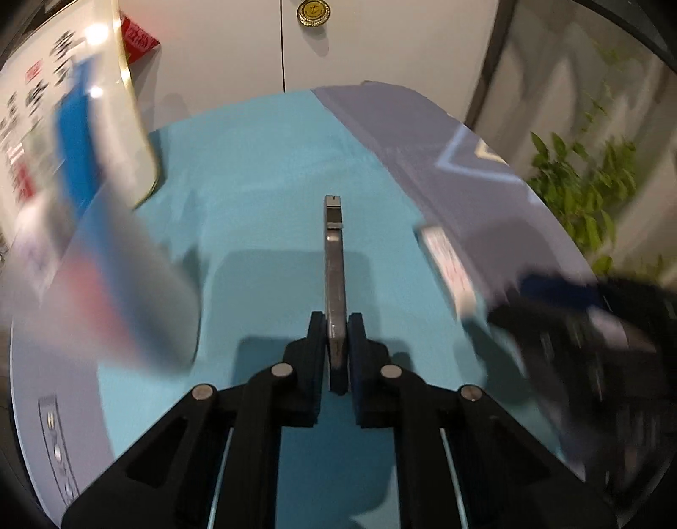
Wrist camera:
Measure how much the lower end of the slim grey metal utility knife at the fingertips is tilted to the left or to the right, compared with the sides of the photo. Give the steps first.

Ends: lower (x=338, y=395); upper (x=332, y=195)
Result: 2° to the right

